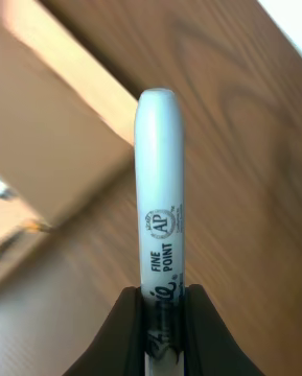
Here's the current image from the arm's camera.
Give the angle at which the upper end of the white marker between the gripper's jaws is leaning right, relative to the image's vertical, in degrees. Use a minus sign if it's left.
-2

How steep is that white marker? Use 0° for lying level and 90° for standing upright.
14°

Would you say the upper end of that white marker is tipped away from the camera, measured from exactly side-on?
no

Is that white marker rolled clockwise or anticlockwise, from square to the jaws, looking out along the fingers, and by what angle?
2° anticlockwise

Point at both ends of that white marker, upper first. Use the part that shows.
x=156, y=89 and x=166, y=374

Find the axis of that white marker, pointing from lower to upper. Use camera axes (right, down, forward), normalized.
[-0.04, -0.98, -0.19]

